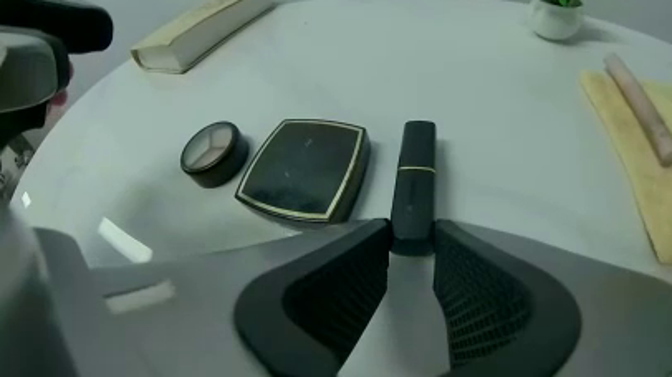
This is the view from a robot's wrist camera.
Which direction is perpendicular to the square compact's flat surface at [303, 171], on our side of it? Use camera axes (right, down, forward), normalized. (-0.29, -0.48, -0.83)
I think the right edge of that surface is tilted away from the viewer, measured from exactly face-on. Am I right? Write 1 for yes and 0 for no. 0
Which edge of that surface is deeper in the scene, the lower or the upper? The upper edge.
